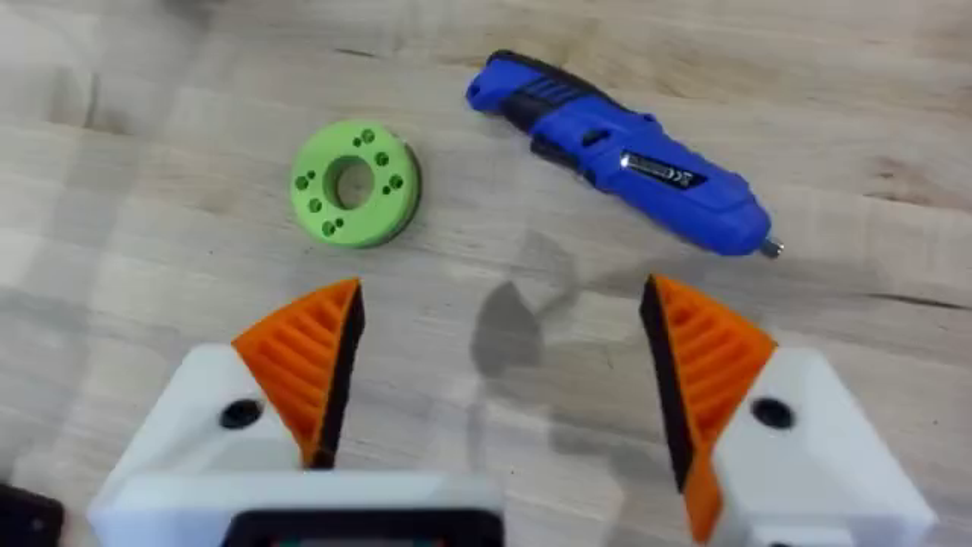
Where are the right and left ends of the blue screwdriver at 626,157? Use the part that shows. 776,258 and 483,61
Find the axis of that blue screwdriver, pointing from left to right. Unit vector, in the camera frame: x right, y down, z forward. x=0.77, y=0.60, z=-0.21
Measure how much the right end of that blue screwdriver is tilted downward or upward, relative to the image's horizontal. 34 deg down
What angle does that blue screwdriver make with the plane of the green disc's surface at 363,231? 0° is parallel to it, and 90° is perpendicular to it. 3 deg
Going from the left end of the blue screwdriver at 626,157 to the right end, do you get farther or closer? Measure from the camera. Closer
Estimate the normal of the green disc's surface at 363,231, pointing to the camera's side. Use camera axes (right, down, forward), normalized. x=-0.19, y=-0.03, z=-0.98
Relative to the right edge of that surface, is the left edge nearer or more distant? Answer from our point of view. More distant
